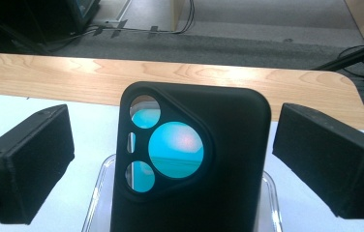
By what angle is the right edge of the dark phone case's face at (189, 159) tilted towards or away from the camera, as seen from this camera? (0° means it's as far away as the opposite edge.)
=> 2° towards the camera
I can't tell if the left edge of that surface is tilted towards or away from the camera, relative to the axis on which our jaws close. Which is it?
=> Away from the camera
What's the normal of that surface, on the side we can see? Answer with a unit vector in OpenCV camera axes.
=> [-0.07, 0.06, -1.00]
